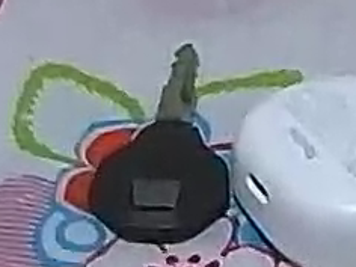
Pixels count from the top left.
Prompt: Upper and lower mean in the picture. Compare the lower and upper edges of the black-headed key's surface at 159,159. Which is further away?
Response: Upper.

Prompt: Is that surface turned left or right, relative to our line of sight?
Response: Left.

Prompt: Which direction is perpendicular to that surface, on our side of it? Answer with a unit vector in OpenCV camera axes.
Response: x=-0.08, y=-0.80, z=-0.59

